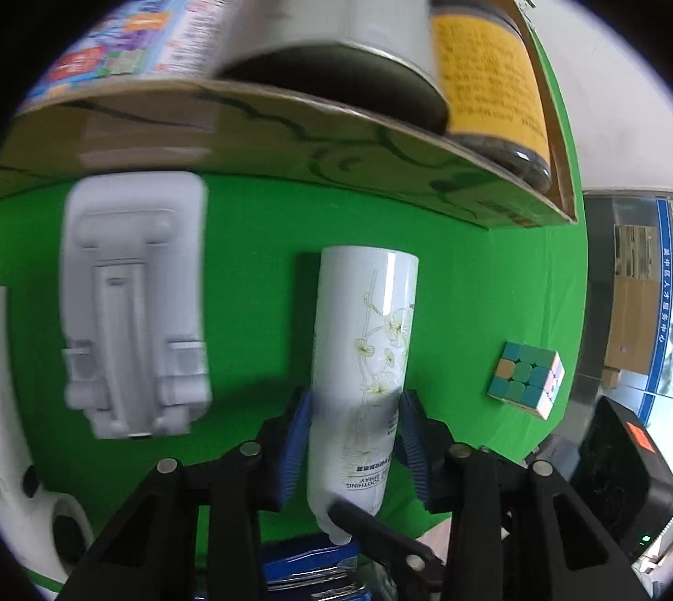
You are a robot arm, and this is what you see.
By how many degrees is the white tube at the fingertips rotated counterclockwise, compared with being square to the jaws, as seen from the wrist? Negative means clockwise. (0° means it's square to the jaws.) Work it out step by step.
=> Ends: upper (370,247); lower (339,544)
Axis, lower to upper (right, down, forward): [0.09, -0.99, -0.05]
Fingers: [0.05, -0.20, 0.98]
Result: -5
